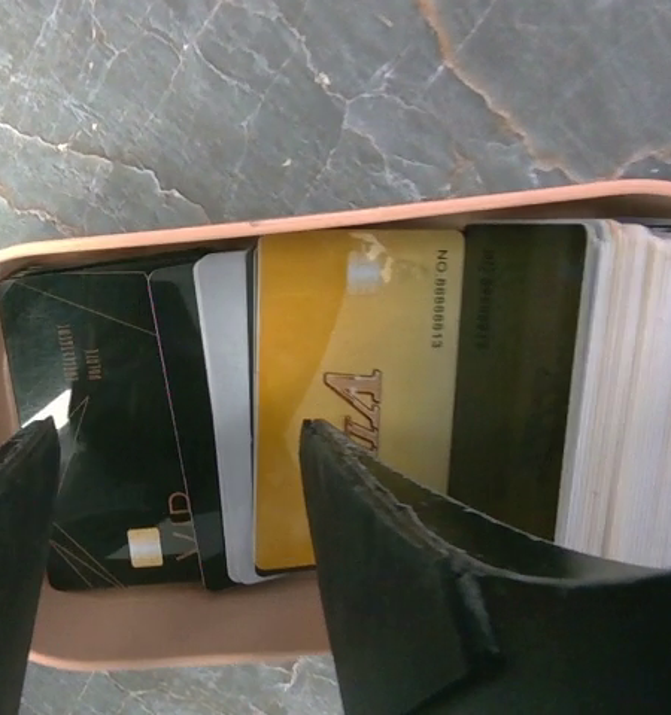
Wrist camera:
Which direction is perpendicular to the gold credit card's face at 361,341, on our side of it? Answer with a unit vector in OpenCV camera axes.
[0.22, 0.25, -0.94]
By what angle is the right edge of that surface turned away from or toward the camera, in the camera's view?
away by 15 deg
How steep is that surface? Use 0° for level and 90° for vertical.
5 deg
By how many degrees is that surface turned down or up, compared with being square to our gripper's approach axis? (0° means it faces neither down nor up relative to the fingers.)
up by 36 deg
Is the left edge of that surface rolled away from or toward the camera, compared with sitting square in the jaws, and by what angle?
0 deg
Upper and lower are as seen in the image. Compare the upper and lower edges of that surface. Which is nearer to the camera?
upper
